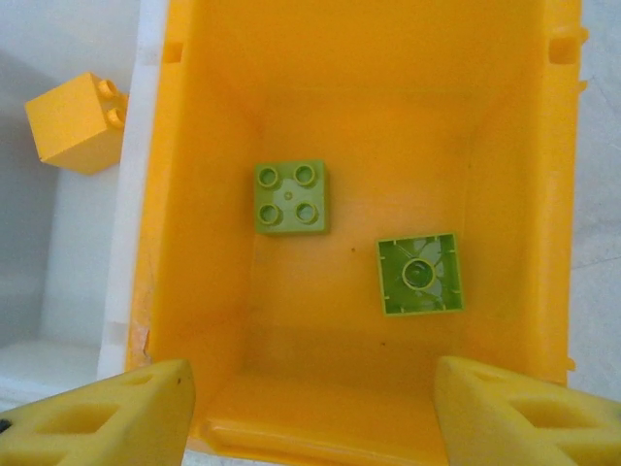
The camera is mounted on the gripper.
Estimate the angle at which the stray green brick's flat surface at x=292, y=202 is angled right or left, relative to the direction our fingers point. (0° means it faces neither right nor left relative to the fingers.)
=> left by 8 deg
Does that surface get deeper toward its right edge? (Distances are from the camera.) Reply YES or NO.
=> NO
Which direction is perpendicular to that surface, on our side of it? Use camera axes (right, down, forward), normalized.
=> [-0.13, -0.03, -0.99]
